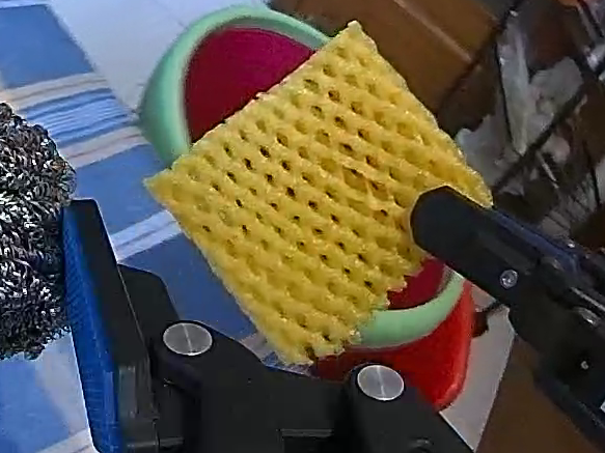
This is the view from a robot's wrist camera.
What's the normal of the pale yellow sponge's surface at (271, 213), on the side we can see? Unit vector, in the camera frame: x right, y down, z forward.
[0.14, -0.02, -0.99]

